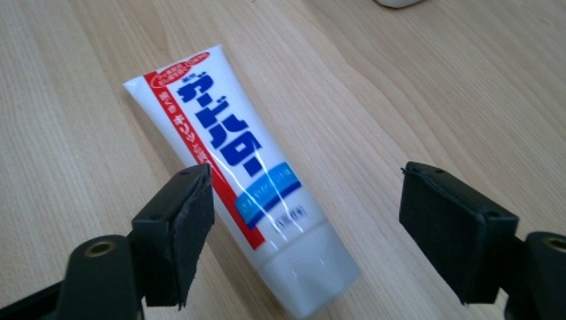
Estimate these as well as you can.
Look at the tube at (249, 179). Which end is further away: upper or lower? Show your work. Ends: upper (172, 55); lower (327, 303)
Axis, lower to upper (right, down, forward): (-0.53, -0.76, 0.38)
Result: the upper end
